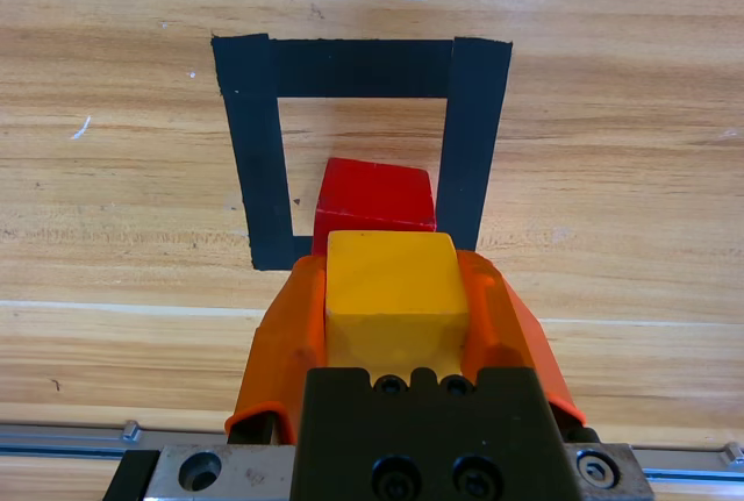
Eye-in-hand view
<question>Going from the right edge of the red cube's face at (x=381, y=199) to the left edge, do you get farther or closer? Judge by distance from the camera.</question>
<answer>Closer.</answer>
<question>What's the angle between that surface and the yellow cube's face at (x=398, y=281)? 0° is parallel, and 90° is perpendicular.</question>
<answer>11°.</answer>
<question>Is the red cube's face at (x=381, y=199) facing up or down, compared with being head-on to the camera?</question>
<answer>Up.</answer>
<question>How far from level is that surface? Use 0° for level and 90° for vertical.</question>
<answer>89°.</answer>
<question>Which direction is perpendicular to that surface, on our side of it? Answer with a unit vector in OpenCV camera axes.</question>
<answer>[0.14, -0.80, -0.58]</answer>
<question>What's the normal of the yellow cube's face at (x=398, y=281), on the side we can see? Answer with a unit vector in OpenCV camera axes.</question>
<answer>[0.04, -0.70, -0.71]</answer>
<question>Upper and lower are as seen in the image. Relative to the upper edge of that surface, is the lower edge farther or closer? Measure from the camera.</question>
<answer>Closer.</answer>
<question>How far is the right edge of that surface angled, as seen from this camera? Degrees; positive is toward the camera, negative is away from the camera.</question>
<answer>-6</answer>
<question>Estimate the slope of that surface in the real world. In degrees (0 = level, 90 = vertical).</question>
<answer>82°.</answer>
